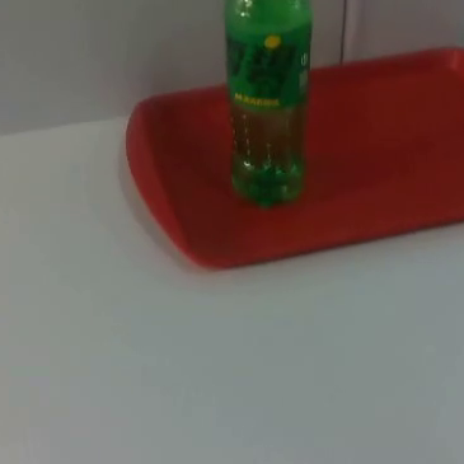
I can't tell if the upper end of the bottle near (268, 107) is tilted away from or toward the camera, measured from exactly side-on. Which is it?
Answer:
toward
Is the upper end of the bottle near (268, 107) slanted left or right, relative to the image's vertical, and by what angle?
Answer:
right by 1 deg
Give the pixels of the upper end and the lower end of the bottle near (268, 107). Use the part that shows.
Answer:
(269, 0) and (267, 206)
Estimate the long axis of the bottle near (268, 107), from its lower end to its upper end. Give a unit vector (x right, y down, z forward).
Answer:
(-0.03, -0.72, -0.69)
